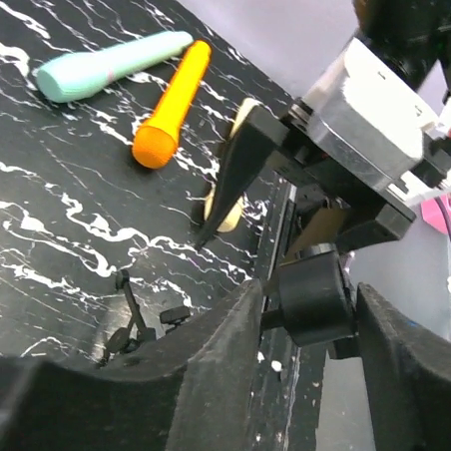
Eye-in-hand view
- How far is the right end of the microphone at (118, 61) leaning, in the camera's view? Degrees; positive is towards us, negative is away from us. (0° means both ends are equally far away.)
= -46
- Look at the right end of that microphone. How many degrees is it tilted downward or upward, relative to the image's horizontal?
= upward by 20°
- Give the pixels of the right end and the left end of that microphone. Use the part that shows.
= (191, 34) and (39, 90)
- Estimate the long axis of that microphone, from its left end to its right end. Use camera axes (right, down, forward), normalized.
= x=0.48, y=-0.56, z=0.67
